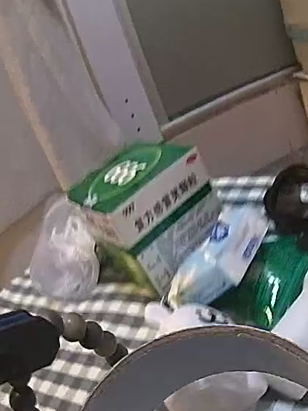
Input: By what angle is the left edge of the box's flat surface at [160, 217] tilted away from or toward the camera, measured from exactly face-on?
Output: Toward by 29 degrees.
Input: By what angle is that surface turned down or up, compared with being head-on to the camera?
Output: Down by 12 degrees.
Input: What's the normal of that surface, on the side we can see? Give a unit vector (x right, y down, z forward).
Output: x=0.46, y=0.16, z=-0.87
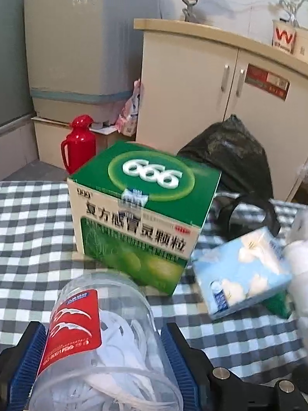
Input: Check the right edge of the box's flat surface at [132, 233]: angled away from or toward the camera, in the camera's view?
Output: Toward.
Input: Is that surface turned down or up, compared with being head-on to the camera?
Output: Down.
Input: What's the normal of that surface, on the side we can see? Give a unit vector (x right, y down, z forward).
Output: x=-0.38, y=0.54, z=-0.75
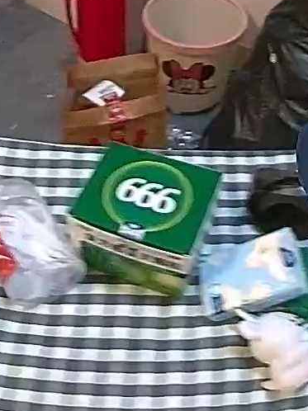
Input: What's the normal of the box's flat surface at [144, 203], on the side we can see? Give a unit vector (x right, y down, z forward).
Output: x=0.02, y=-0.52, z=-0.85
